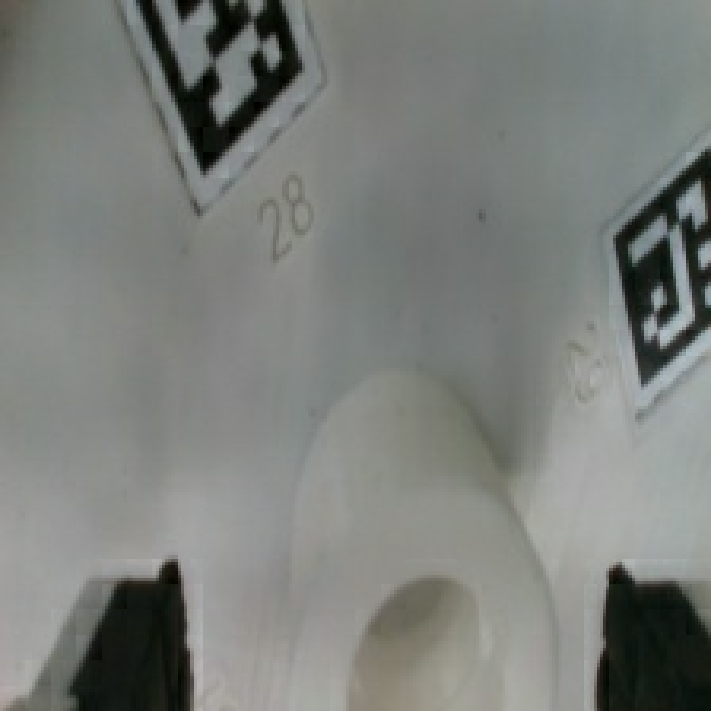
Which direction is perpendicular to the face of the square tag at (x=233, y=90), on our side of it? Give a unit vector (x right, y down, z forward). x=0.10, y=0.33, z=-0.94
